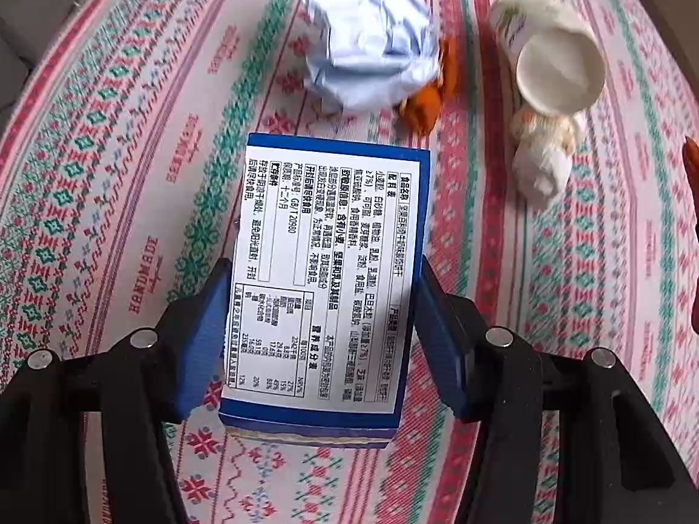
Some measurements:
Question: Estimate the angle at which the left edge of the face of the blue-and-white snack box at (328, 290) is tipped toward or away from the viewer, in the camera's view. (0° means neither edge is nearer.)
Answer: Toward by 3 degrees.

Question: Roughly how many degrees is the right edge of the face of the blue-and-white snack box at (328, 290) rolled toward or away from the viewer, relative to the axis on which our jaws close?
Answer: Away by 1 degree.

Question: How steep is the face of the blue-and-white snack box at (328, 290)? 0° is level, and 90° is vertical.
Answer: 10 degrees.

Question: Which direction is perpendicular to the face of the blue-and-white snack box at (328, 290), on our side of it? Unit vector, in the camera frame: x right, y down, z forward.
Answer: [0.10, 0.02, -0.99]

